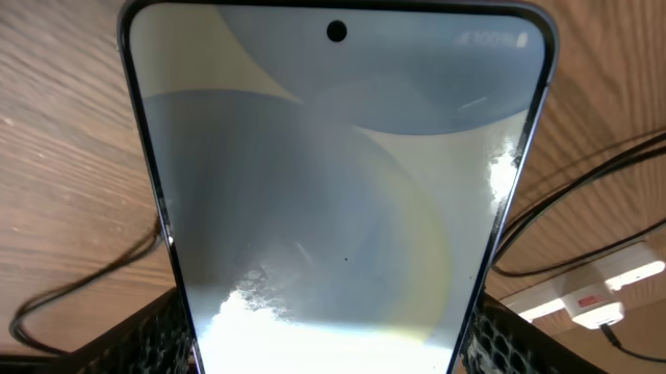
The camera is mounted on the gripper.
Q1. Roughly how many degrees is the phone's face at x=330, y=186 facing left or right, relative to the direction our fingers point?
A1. Left by 2°.

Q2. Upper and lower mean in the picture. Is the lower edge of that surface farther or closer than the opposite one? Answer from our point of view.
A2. Farther.

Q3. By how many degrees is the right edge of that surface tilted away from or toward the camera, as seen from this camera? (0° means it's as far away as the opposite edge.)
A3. Toward by 3°.

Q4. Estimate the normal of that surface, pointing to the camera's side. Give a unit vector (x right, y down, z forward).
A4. [-0.04, 0.43, -0.90]

